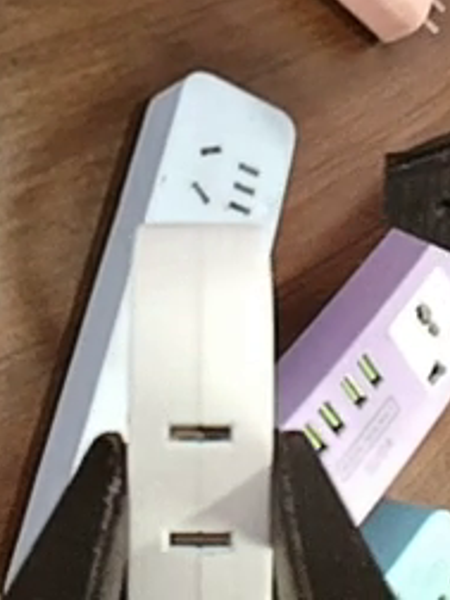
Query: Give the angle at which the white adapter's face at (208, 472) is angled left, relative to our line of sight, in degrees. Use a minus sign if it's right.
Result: -2
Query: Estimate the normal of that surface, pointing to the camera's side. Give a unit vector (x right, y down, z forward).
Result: [0.05, -0.04, -1.00]
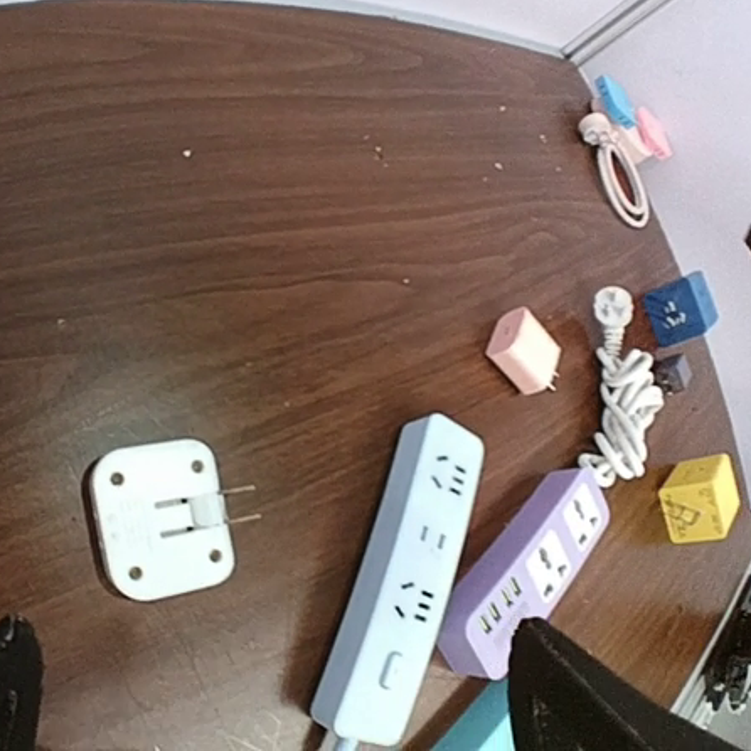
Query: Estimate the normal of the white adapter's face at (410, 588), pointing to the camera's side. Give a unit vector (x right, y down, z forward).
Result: [0.58, -0.25, -0.78]
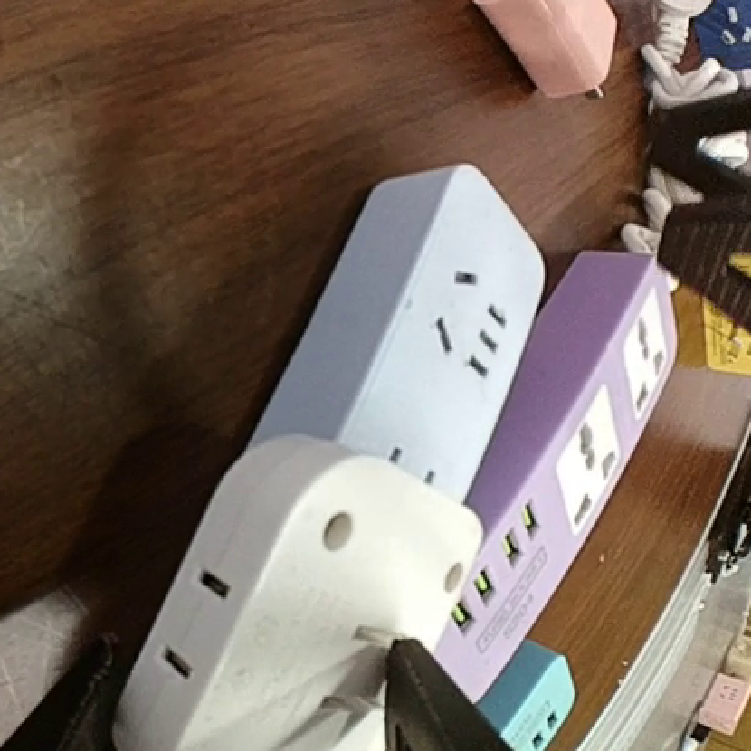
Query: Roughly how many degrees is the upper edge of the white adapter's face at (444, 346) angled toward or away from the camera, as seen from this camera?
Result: toward the camera by 8°
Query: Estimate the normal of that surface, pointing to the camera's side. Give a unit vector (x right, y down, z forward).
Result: [0.70, 0.12, -0.70]
